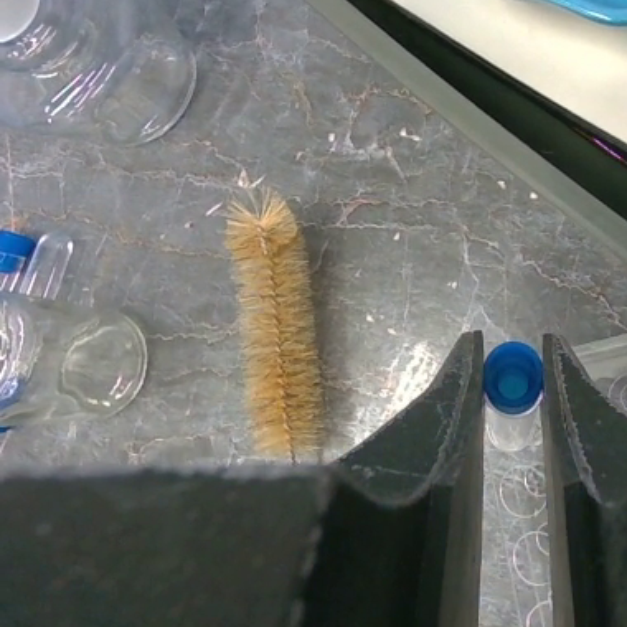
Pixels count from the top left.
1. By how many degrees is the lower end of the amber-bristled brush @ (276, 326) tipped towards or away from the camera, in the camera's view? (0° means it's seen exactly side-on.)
5° towards
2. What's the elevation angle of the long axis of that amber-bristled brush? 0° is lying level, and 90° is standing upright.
6°
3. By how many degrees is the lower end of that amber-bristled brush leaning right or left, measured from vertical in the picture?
6° right
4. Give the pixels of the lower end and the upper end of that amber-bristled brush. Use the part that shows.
(291, 464) and (263, 190)
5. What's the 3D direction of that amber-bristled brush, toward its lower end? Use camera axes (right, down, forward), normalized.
x=0.11, y=0.99, z=-0.10
